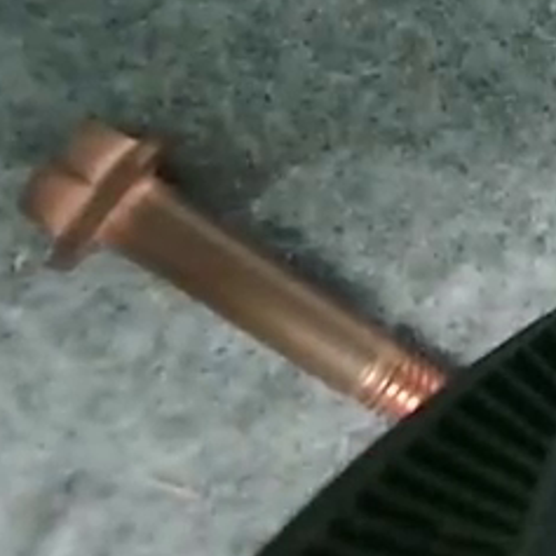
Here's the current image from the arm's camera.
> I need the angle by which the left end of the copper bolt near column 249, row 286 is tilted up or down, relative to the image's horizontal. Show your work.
Ends: left column 48, row 156; right column 430, row 404
Result: 33° up
